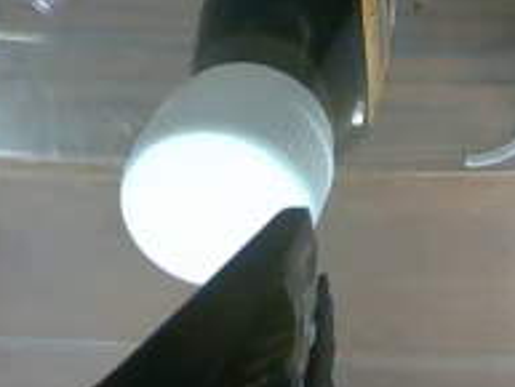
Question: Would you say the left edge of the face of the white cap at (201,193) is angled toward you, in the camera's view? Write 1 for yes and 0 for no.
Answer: 0

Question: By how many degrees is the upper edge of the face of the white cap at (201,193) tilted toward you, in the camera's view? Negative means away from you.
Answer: 32

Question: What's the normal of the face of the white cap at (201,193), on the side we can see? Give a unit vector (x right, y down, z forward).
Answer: x=-0.24, y=0.51, z=-0.83

